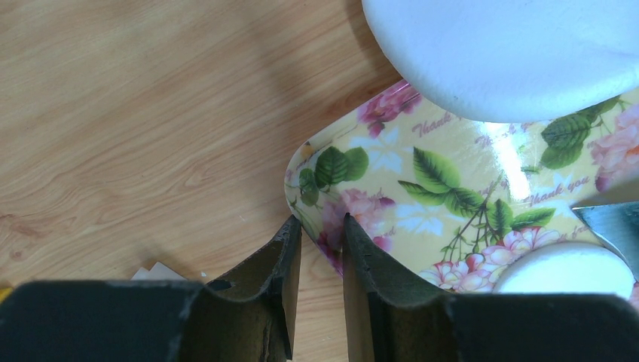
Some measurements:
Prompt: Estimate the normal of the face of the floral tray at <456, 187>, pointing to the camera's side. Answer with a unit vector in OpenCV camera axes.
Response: x=-0.10, y=0.40, z=-0.91

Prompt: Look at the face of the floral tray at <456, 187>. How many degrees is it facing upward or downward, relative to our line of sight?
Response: Down by 25 degrees

